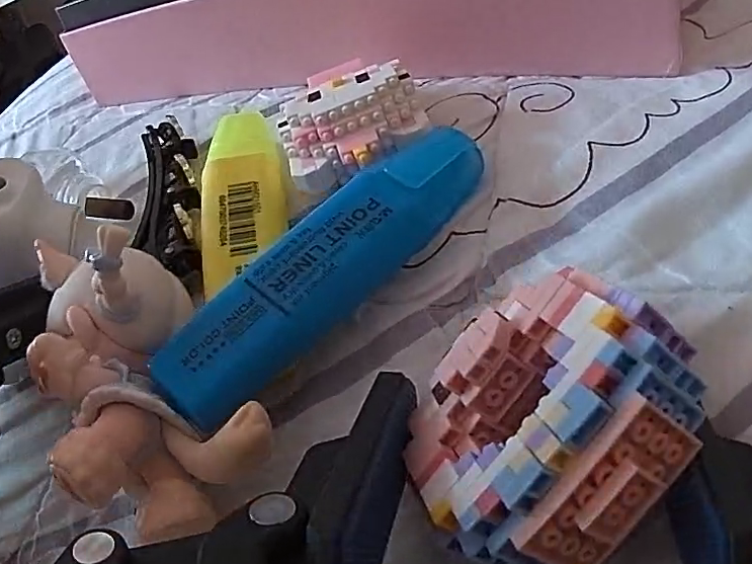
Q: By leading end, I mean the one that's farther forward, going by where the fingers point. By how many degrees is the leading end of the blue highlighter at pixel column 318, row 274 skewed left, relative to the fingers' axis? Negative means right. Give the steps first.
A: Ends: right column 477, row 145; left column 166, row 407
Axis, left to right (right, down, forward): x=0.66, y=-0.59, z=0.47
Fingers: x=0.23, y=-0.33, z=0.92
Result: -34
